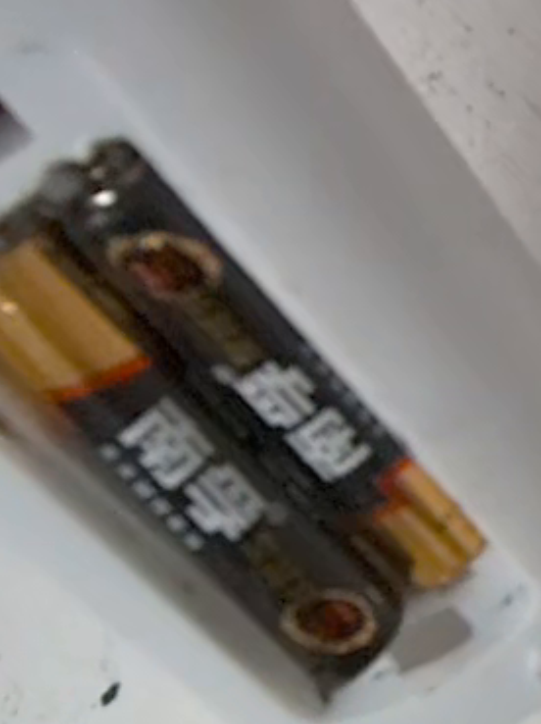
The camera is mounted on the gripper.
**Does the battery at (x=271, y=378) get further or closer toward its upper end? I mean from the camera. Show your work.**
Ends: upper (x=70, y=161); lower (x=458, y=581)
Axis, lower to upper (right, down, forward): [-0.64, -0.68, -0.35]
Result: closer

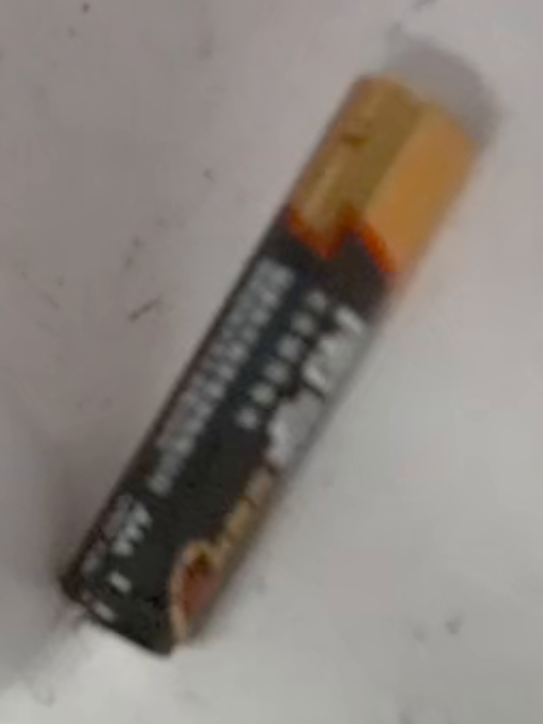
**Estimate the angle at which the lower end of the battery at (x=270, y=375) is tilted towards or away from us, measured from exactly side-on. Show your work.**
Ends: lower (x=115, y=635); upper (x=434, y=100)
Axis, upper to lower (right, down, forward): [-0.52, 0.84, -0.11]
Result: towards us by 6°

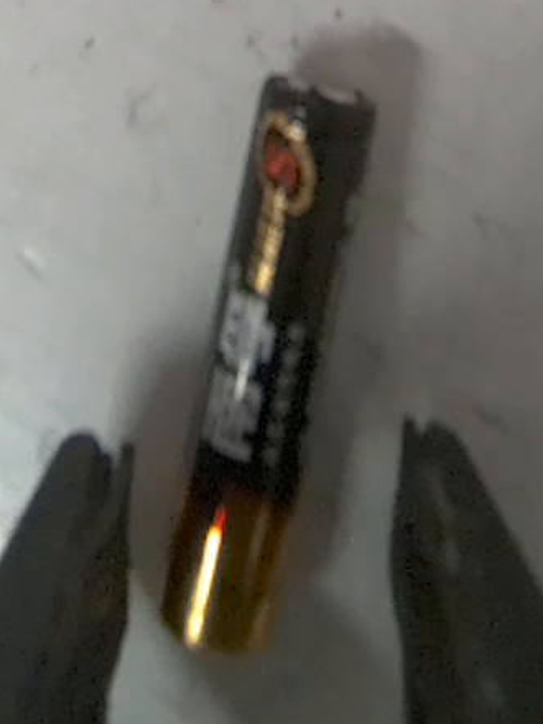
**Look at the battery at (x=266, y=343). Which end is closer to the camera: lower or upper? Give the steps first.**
Ends: lower (x=202, y=650); upper (x=321, y=83)
Axis, upper to lower (right, down, forward): [-0.22, 0.90, 0.39]
Result: the upper end

